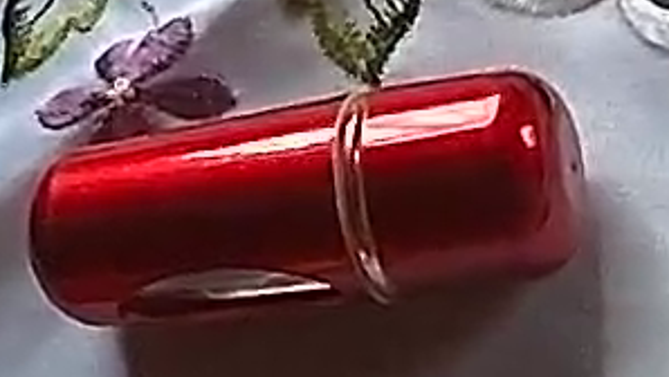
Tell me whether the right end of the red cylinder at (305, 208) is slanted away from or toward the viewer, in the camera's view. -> Toward.
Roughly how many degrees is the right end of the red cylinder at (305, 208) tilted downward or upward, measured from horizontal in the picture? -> 10 deg up.
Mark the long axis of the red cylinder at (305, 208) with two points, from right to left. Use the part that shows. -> (581, 159) and (28, 253)
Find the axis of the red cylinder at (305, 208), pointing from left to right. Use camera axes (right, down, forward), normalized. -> (0.91, -0.16, -0.39)
